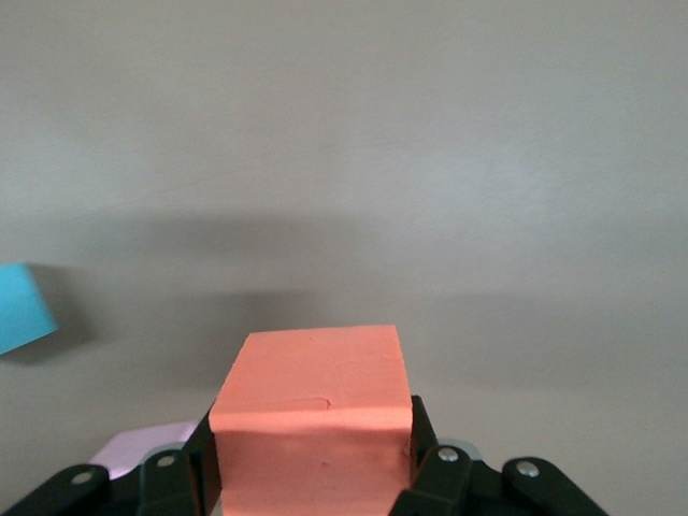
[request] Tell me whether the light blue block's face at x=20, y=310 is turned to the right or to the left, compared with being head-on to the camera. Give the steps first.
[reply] Normal (right, down, forward): x=0.93, y=-0.36, z=-0.06
Result: right
